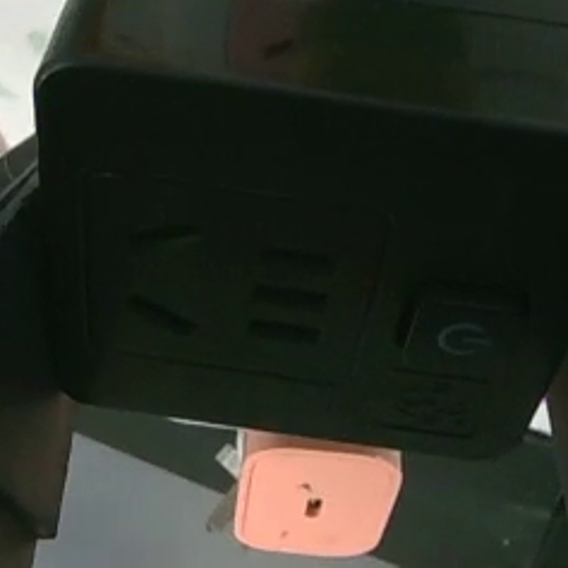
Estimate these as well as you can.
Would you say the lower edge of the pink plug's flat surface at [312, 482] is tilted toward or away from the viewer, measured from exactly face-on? away
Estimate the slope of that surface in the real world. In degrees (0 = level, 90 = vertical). 21 degrees
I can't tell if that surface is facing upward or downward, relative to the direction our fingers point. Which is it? up
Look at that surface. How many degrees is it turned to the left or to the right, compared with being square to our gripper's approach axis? 1 degree right
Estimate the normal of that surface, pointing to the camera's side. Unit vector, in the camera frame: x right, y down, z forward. x=-0.02, y=0.77, z=-0.64
